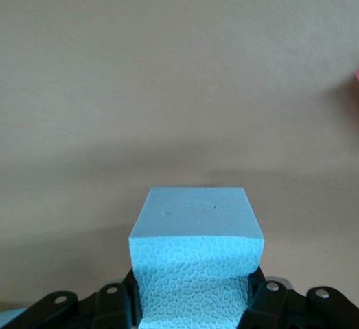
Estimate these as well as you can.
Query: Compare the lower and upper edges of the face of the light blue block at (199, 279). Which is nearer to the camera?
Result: upper
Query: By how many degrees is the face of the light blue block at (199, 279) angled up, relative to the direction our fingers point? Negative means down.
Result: -5
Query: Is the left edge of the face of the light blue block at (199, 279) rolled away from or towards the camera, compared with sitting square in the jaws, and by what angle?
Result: towards by 3°
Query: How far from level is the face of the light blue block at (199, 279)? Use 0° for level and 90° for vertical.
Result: 4°
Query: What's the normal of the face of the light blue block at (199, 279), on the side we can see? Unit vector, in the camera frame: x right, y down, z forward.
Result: x=-0.06, y=0.20, z=-0.98
